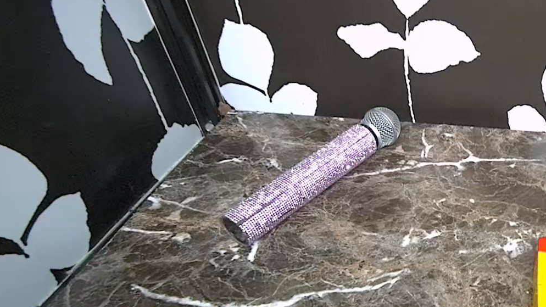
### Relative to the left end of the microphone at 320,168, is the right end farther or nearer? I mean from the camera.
farther

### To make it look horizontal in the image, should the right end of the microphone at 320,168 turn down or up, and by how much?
turn it down by 36°

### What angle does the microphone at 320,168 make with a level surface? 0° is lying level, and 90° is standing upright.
3°

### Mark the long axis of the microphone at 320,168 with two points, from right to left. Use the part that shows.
396,114 and 231,232

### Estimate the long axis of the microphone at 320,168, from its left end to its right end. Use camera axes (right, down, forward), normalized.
[0.75, -0.52, 0.42]

